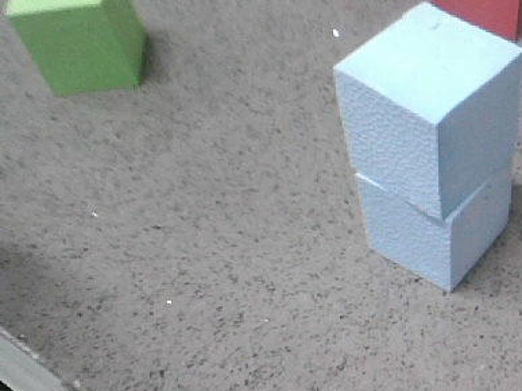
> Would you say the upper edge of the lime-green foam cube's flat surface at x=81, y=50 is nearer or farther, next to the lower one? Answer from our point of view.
Nearer.
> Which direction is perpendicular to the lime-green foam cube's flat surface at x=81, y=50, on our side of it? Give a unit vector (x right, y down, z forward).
[0.00, 0.72, -0.70]
